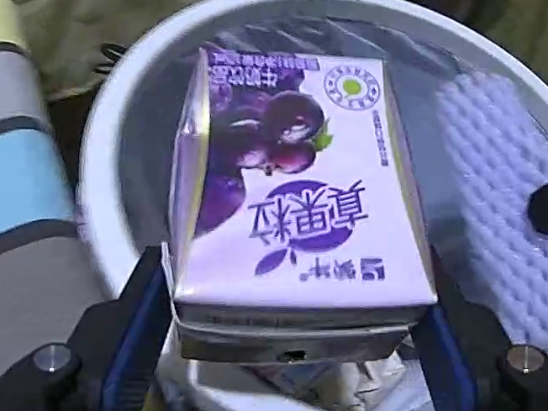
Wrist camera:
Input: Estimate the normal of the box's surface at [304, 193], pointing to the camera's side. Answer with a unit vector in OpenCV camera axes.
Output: x=0.10, y=-0.55, z=-0.83
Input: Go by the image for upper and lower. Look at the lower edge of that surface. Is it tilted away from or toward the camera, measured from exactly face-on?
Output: Toward
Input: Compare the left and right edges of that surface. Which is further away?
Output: Right
